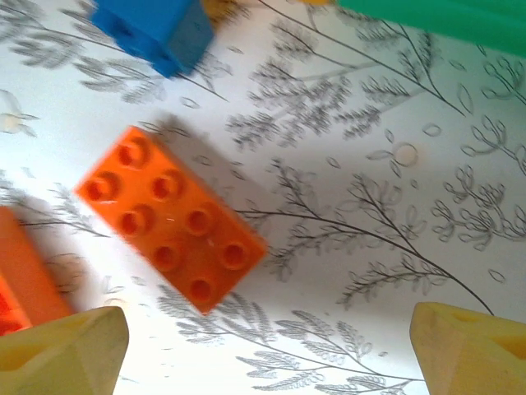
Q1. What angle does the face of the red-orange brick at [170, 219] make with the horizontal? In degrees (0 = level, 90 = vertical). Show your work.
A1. Normal (right, down, forward): [-0.03, -0.01, -1.00]
Up: [-0.05, 0.03, -1.00]
Result: 3°

